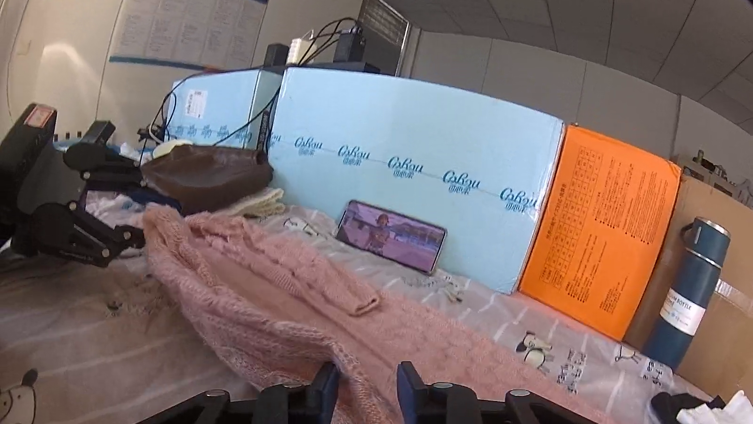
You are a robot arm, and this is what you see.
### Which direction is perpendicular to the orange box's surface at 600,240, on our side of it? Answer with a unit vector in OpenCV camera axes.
[-0.64, -0.03, -0.77]

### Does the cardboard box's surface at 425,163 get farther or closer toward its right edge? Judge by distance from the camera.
closer

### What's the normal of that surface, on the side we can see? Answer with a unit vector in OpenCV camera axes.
[-0.35, 0.07, -0.93]

